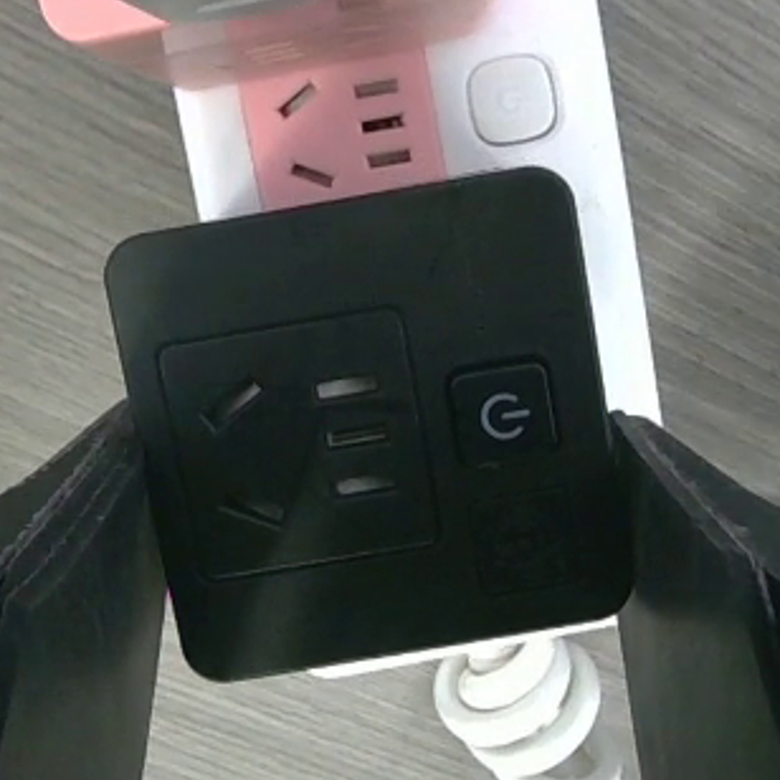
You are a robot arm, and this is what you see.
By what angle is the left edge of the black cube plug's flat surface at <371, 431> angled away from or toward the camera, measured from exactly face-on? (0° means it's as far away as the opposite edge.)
Away by 1°
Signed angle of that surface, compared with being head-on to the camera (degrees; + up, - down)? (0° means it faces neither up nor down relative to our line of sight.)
-14
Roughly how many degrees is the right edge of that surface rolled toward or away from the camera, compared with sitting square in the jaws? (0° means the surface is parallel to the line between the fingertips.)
Away by 1°
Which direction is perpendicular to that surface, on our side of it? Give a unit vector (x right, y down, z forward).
(0.00, 0.21, -0.98)
